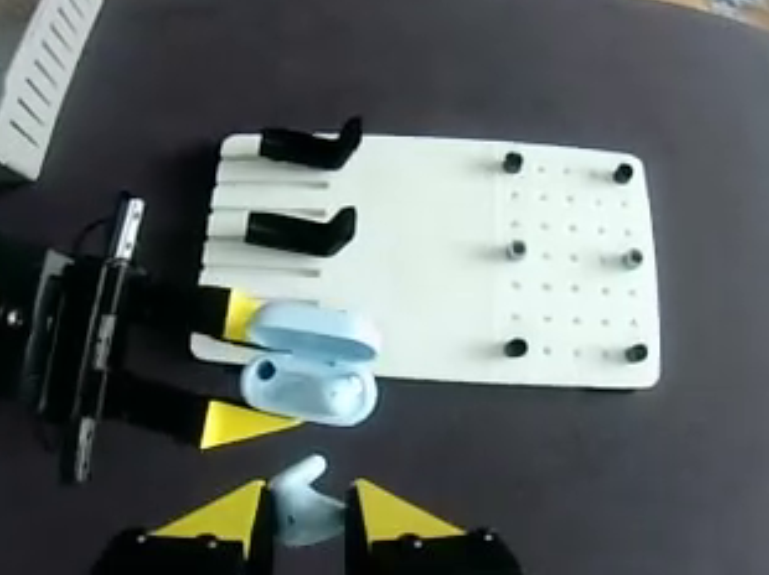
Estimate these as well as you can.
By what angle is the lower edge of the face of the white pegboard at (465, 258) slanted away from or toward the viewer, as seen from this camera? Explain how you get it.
Normal (right, down, forward): x=-0.04, y=-0.25, z=-0.97
Result: 18° toward.
